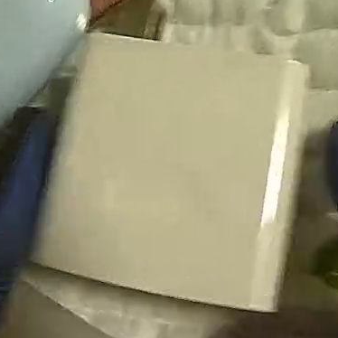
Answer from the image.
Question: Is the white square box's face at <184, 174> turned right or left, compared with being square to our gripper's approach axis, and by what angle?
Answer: left by 5°

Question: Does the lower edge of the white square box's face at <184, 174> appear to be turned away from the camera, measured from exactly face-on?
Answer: nope

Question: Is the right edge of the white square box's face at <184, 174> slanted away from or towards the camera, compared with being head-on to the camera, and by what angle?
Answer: towards by 4°

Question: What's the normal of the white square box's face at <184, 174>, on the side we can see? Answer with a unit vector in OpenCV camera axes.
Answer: (-0.09, -0.17, -0.98)

